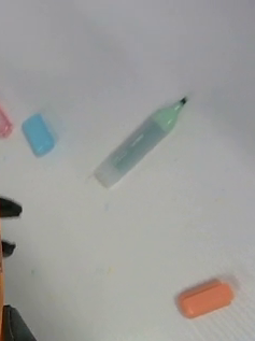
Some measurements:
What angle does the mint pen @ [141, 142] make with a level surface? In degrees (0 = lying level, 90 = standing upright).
2 deg
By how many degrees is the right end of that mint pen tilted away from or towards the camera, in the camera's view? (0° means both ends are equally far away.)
2 deg towards the camera
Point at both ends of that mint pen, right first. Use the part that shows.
[186, 98] and [100, 182]
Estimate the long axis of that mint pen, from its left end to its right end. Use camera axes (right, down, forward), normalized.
[0.72, -0.69, -0.10]
